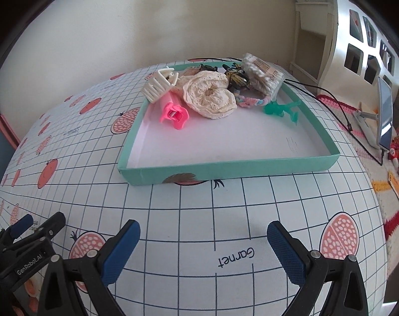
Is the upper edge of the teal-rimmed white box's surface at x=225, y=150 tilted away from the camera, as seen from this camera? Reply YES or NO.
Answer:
YES
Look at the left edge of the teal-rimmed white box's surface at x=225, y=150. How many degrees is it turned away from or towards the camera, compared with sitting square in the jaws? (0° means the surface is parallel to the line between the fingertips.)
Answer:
away from the camera by 4 degrees
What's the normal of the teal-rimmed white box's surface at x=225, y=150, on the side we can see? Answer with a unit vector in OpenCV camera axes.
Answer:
x=-0.08, y=-0.62, z=-0.78
